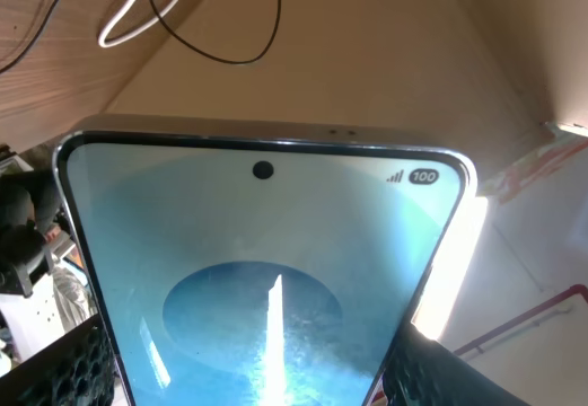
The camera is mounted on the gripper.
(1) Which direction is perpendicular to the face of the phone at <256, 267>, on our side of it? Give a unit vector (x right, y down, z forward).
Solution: x=0.07, y=0.52, z=-0.85
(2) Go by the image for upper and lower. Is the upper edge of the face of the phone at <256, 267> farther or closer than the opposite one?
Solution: closer
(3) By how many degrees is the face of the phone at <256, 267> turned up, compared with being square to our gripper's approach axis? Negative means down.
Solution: -6
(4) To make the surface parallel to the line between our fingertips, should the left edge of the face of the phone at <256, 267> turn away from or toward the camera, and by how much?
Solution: turn it toward the camera by 1°
